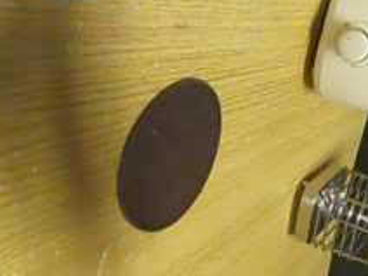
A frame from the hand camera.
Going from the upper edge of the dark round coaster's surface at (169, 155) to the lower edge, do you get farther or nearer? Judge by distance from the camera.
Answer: Farther
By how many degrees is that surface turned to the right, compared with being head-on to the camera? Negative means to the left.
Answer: 56
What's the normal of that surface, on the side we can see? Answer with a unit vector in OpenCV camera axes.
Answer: [0.80, 0.29, -0.53]
